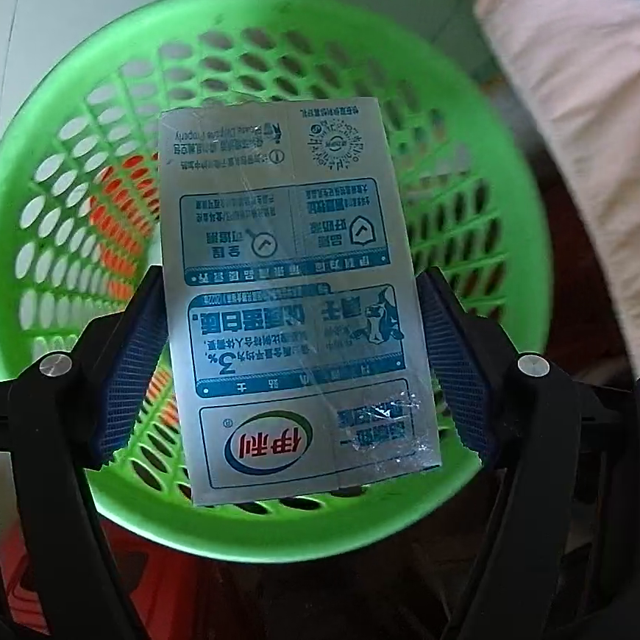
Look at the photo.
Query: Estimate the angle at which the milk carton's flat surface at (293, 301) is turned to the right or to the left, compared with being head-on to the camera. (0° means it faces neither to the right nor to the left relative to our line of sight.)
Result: Right by 5 deg
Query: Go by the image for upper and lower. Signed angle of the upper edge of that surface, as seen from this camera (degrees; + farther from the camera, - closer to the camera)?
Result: 4
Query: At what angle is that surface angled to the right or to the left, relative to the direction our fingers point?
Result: Right by 5 deg
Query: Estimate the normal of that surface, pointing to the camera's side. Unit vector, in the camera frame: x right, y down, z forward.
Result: x=0.14, y=-0.03, z=-0.99
